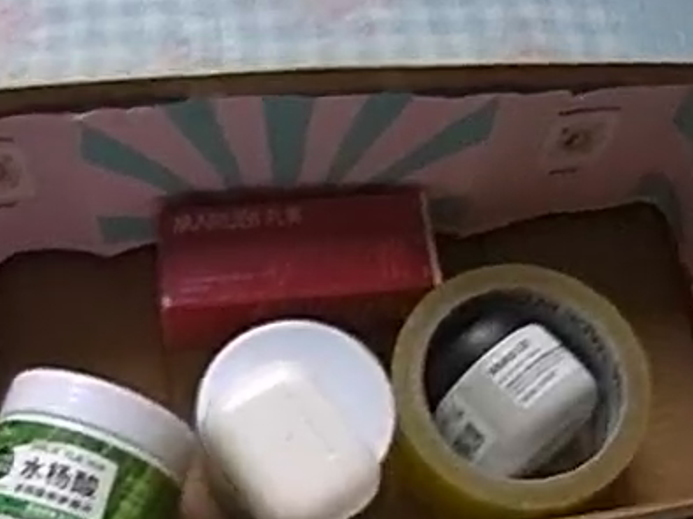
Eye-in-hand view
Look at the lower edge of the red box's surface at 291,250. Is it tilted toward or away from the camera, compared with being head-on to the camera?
toward
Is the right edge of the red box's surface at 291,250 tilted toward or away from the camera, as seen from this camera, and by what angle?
away by 2°
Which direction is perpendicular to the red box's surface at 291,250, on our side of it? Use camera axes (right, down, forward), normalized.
[0.08, -0.46, -0.89]
